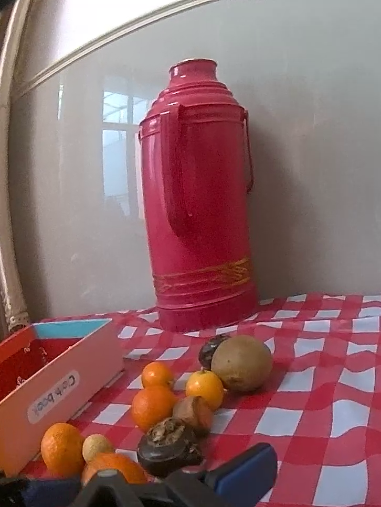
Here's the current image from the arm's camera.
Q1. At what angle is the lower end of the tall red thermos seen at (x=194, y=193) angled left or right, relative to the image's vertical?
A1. 4° right

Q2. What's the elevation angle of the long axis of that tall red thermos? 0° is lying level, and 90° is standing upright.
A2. 88°

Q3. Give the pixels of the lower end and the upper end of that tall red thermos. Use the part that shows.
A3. (x=213, y=327) and (x=193, y=58)

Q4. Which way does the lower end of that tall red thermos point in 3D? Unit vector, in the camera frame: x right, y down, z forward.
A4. x=0.17, y=0.97, z=0.16

